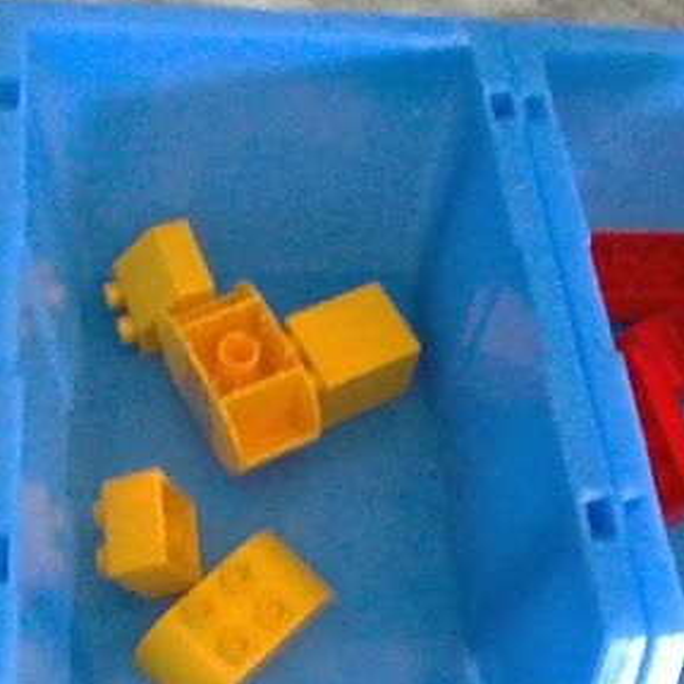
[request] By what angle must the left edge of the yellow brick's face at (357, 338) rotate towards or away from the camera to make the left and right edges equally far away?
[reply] Turn it 7° away from the camera.
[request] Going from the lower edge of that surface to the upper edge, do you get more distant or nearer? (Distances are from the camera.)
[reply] More distant.
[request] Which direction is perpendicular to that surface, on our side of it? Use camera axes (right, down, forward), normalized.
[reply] [0.08, -0.56, -0.83]
